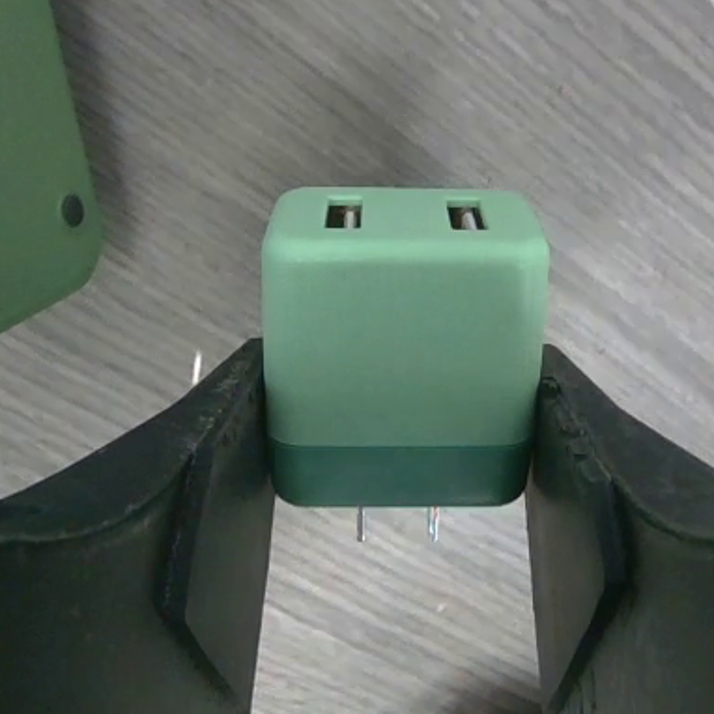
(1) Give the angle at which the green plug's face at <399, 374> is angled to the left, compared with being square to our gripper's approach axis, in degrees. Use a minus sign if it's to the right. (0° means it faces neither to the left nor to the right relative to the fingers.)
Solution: -1
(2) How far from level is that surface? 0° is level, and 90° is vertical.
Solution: 11 deg
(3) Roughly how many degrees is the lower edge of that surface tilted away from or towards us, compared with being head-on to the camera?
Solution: away by 26 deg
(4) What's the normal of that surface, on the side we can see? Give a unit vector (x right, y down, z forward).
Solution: x=-0.04, y=0.41, z=-0.91
